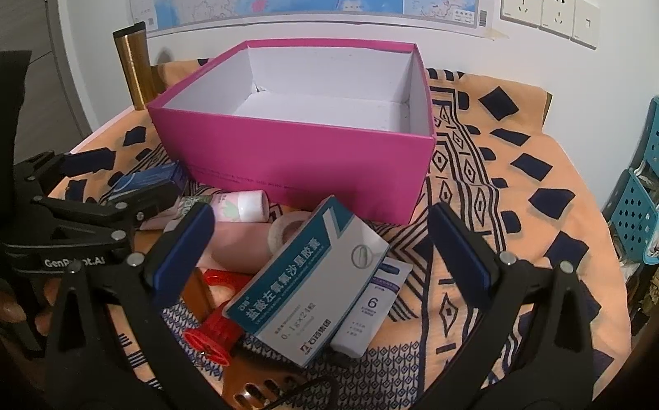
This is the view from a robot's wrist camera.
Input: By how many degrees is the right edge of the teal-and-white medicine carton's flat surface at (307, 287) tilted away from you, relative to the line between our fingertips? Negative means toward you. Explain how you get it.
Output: Normal (right, down, forward): (0.39, -0.28, -0.88)
Line between the fingertips: (1.00, 0.00, 0.04)
Result: 21
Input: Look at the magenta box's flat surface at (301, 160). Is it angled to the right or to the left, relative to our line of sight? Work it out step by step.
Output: Normal (right, down, forward): (-0.24, 0.77, -0.60)
Result: To the left.
